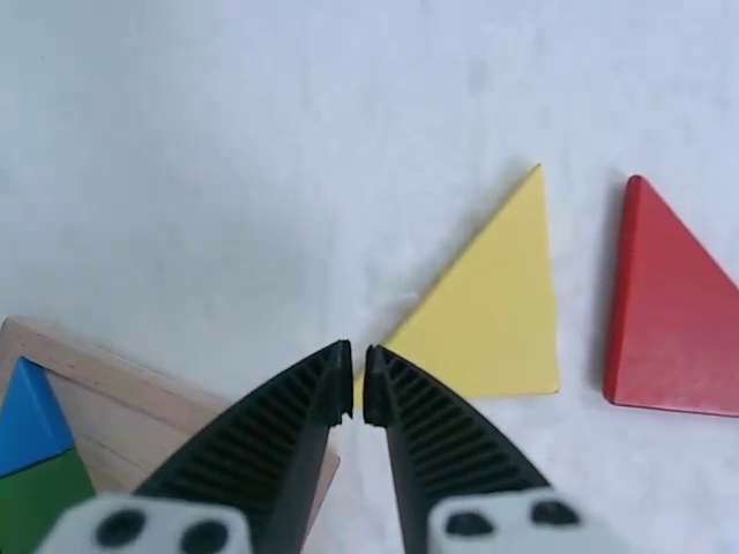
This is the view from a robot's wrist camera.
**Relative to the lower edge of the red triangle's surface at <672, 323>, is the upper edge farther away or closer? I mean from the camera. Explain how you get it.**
Normal (right, down, forward): x=-0.10, y=0.08, z=-0.99
Result: closer

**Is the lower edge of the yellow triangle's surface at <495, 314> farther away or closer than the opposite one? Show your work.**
Normal (right, down, forward): x=-0.09, y=0.10, z=-0.99
Result: farther away

